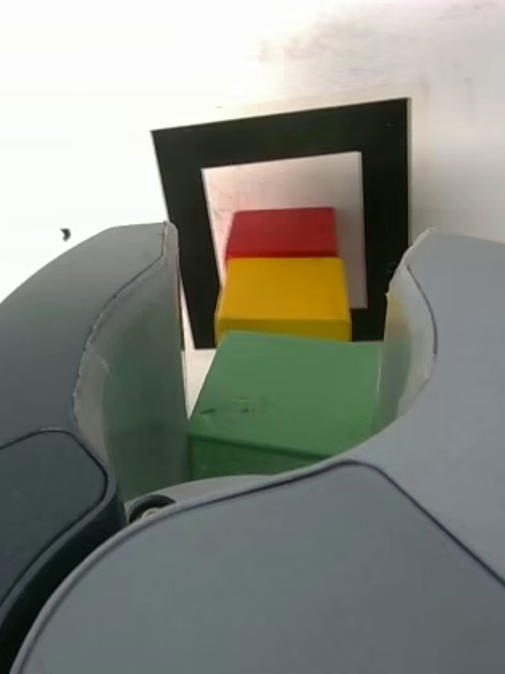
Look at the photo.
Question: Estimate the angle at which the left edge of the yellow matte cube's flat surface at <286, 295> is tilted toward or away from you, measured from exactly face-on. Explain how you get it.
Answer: Normal (right, down, forward): (-0.06, -0.78, -0.62)
Result: Away from me by 3 degrees

